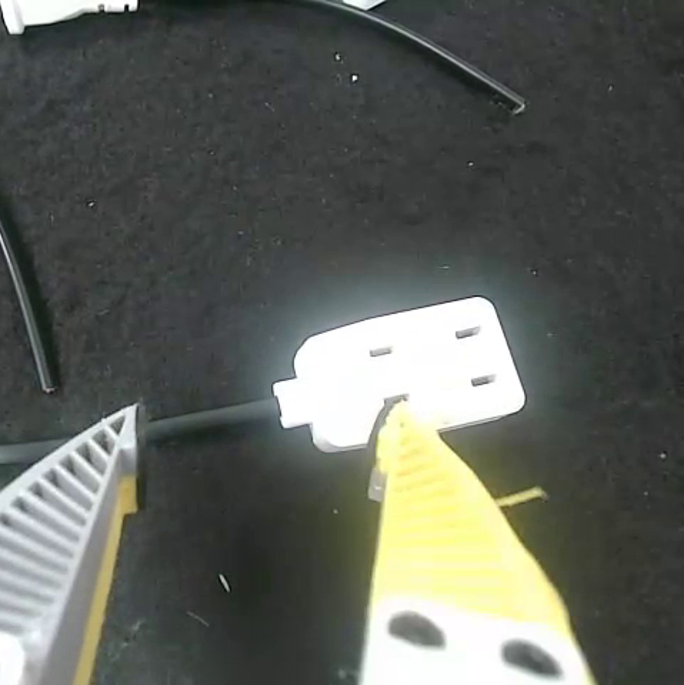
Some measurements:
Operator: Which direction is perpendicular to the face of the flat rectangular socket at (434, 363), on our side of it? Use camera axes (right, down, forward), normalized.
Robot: (0.21, -0.32, -0.92)
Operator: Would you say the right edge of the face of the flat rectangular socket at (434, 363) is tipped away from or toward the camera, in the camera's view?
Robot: Away.
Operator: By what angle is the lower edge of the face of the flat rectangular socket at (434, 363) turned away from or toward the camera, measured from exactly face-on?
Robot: Toward by 18 deg.
